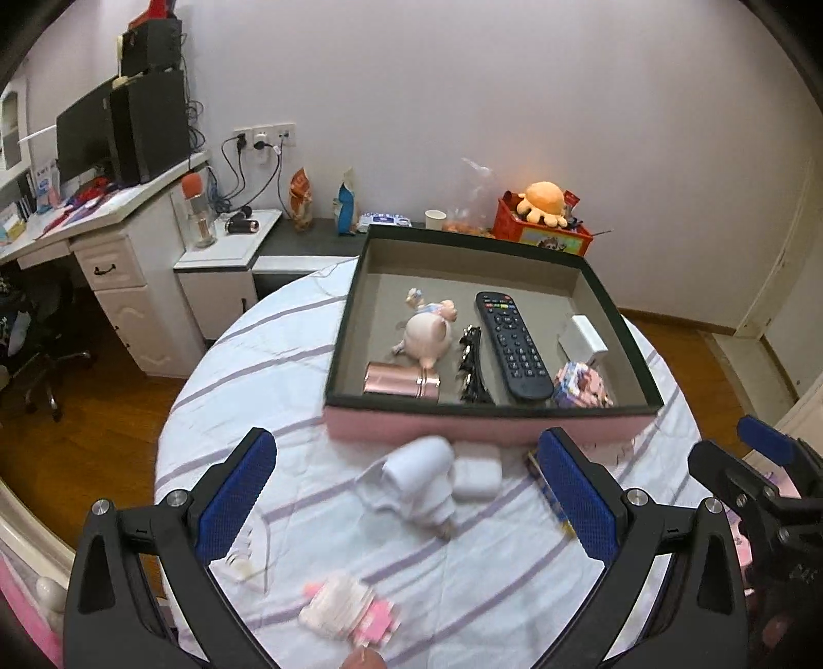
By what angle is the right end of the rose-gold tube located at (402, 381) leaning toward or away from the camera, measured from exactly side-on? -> 0°.
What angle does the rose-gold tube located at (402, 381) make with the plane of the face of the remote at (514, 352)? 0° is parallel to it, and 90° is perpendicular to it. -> 0°.
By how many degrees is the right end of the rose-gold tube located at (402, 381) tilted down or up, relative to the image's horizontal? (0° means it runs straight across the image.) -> Down by 8°.
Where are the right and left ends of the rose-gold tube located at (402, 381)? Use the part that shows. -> (440, 386) and (365, 376)
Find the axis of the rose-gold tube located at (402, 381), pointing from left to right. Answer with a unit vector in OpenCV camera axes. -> (0.99, 0.14, 0.00)
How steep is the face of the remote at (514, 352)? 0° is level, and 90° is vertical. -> 3°.
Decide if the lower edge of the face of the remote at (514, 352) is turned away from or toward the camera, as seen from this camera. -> Toward the camera.
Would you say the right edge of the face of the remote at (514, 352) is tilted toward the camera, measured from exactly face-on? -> No.
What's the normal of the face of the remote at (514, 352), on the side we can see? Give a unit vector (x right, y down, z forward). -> (0.09, -0.72, -0.69)
